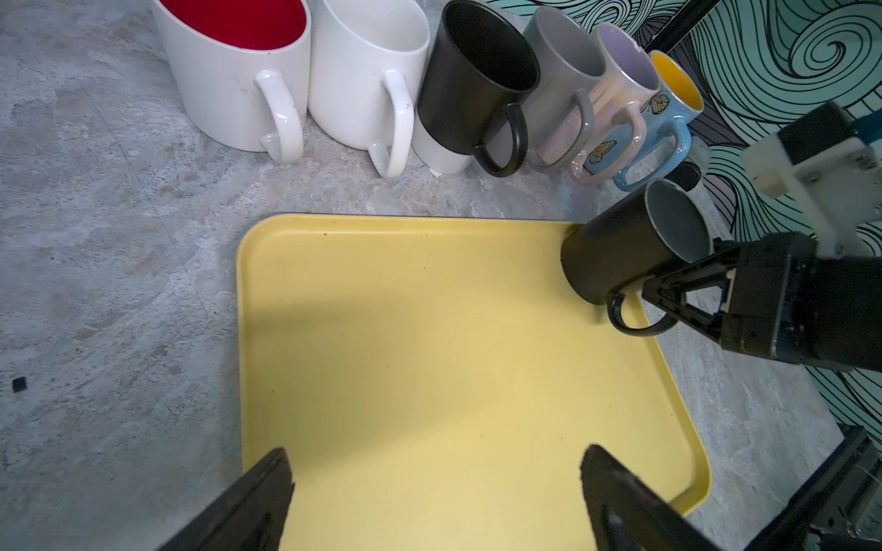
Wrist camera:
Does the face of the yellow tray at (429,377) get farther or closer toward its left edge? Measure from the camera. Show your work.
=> Normal (right, down, forward): (0.41, -0.39, -0.83)
Result: Closer
